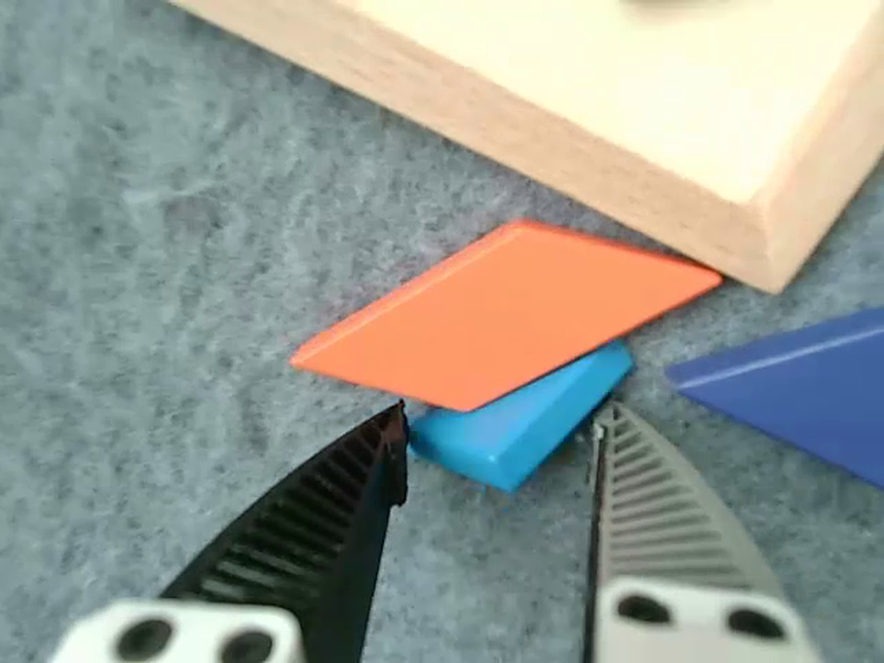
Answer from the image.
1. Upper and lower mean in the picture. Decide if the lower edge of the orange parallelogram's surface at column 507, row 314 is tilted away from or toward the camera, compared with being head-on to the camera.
Away.
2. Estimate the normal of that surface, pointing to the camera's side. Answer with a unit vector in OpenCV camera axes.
x=-0.11, y=0.35, z=-0.93
